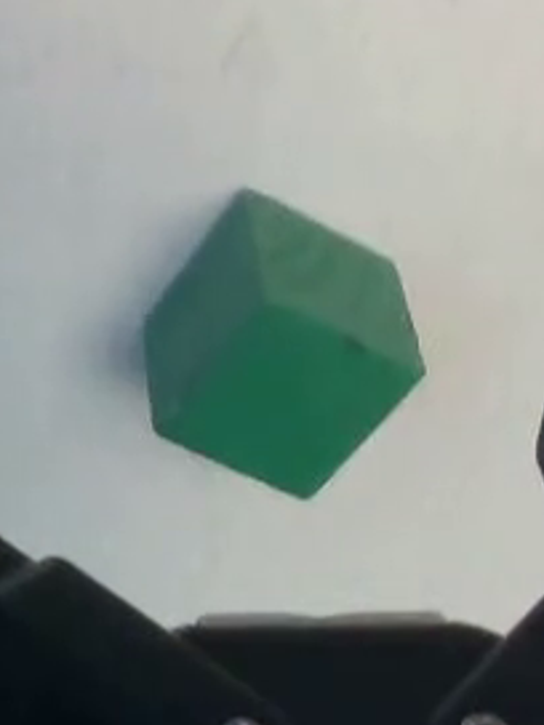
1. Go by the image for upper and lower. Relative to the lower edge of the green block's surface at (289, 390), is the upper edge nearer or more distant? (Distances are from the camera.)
nearer
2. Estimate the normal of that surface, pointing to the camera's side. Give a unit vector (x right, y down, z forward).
(0.10, 0.60, -0.79)
